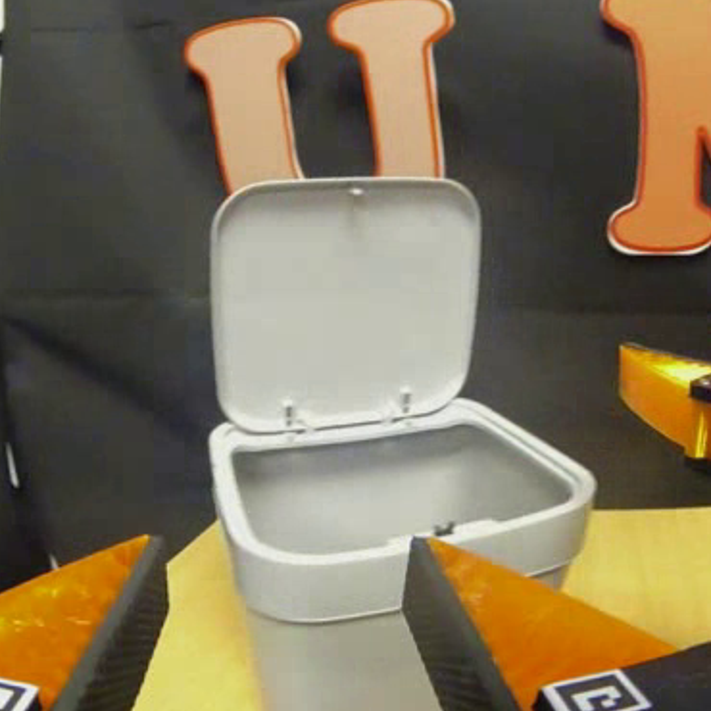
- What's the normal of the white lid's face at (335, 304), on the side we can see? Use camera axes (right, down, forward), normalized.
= x=0.29, y=0.36, z=-0.89
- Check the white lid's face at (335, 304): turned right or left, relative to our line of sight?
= Right
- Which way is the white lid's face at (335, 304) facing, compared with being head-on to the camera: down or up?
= Down
